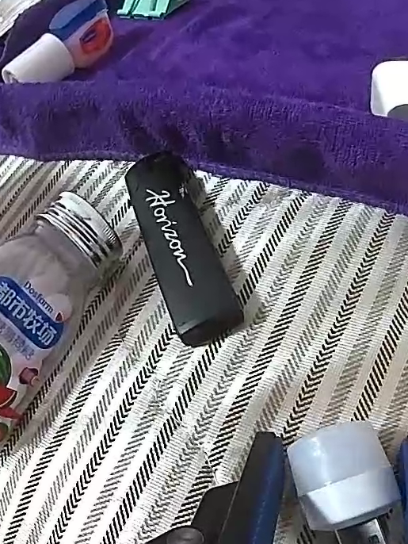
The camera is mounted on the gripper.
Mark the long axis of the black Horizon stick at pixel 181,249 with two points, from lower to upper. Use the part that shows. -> 216,341 and 149,155
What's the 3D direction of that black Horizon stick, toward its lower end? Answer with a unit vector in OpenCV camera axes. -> (0.31, 0.75, -0.59)
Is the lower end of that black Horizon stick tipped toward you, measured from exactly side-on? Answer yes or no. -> yes
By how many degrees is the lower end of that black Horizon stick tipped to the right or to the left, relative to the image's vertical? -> to the right by 20 deg
